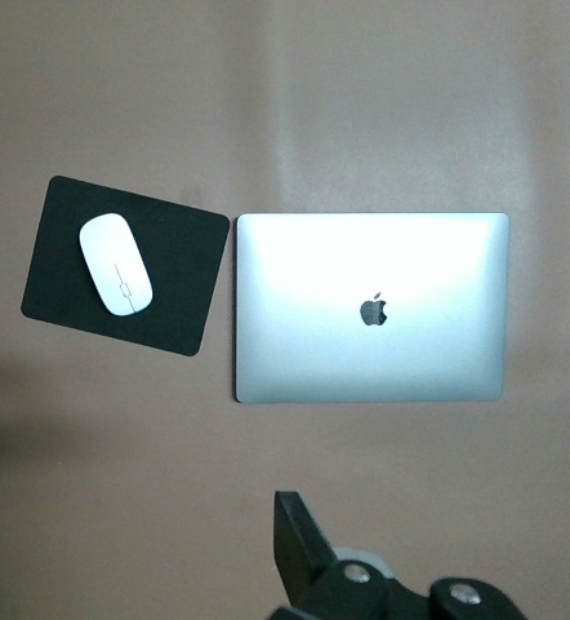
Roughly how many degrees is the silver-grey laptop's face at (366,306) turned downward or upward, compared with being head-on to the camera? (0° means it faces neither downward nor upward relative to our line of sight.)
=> 3° down.
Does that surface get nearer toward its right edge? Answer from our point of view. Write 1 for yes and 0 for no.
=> 0
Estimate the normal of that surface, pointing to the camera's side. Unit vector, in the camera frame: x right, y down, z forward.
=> x=0.23, y=0.06, z=-0.97
